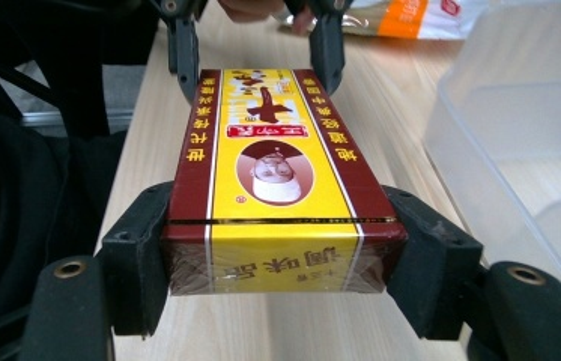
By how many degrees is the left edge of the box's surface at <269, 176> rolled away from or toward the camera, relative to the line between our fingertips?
0 deg.
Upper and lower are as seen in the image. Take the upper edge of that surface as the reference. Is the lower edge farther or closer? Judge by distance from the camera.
Closer.
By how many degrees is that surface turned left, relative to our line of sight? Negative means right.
-6
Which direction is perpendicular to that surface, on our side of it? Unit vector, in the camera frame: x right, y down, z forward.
(0.09, -0.77, -0.63)
